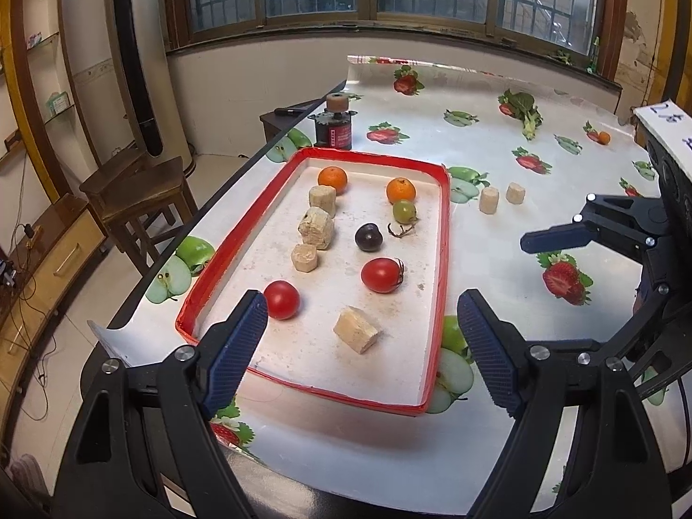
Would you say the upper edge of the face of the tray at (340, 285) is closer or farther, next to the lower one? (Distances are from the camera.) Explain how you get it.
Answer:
Normal (right, down, forward): [-0.02, -0.64, -0.77]
Result: Farther
